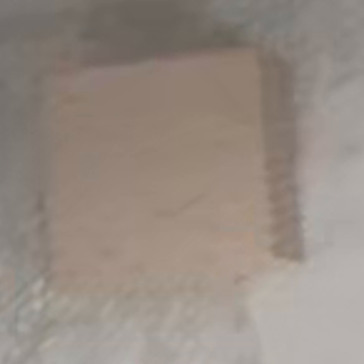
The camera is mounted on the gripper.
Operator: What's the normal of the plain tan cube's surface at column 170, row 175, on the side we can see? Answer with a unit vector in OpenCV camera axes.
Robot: [-0.28, -0.06, -0.96]
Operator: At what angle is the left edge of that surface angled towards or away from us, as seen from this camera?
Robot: away from us by 17 degrees
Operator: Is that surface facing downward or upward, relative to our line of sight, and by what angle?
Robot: upward by 4 degrees
